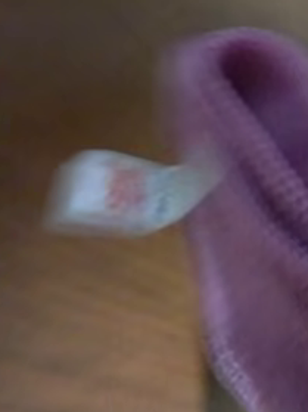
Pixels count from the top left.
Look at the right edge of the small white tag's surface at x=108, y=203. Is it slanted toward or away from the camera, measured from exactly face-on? Away from the camera.
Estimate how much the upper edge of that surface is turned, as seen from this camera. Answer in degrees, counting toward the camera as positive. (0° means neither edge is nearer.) 7
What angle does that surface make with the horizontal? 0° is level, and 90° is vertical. 2°.
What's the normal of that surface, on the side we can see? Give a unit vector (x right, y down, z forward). [0.52, 0.11, -0.85]
